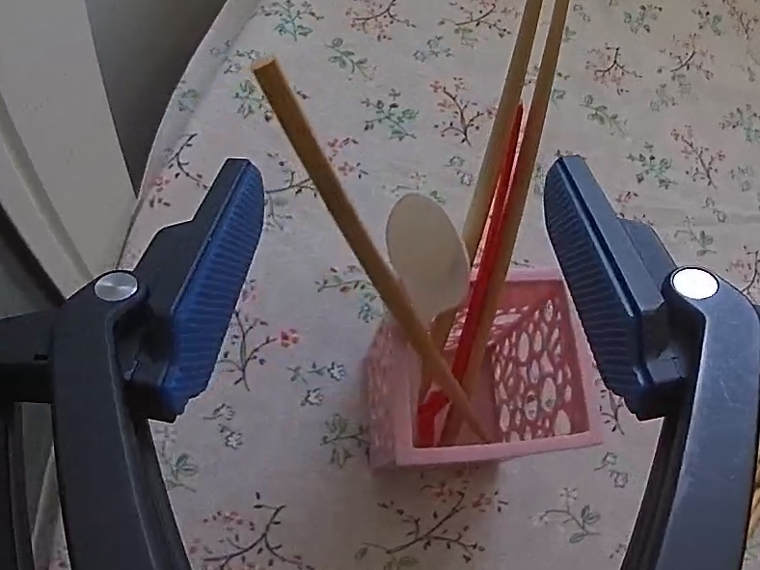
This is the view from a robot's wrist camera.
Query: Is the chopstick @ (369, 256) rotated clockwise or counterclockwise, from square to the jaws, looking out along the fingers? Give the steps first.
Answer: Ends: lower (488, 442); upper (262, 59)
Axis, upper to lower (right, down, forward): [0.36, 0.62, 0.70]
Fingers: [0.03, -0.66, 0.75]
Result: Counterclockwise.
